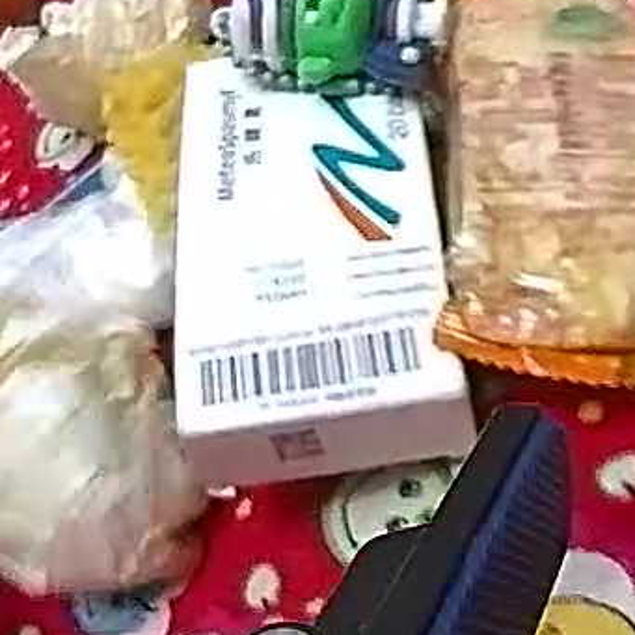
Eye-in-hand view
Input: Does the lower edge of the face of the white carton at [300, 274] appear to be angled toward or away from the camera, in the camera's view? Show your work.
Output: Normal (right, down, forward): [-0.19, -0.53, -0.82]
Result: toward
